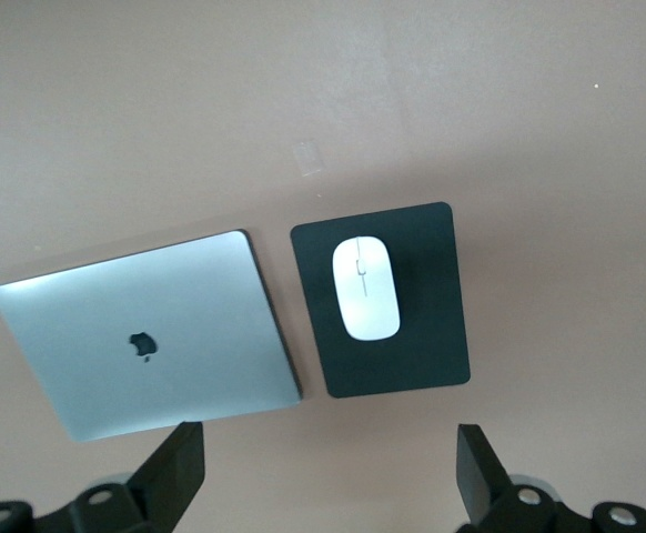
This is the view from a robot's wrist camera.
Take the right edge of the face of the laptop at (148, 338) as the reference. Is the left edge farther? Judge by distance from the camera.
yes

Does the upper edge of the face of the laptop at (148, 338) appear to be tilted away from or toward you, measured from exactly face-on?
toward me

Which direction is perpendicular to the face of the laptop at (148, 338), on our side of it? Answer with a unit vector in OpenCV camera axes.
(-0.15, 0.32, -0.94)

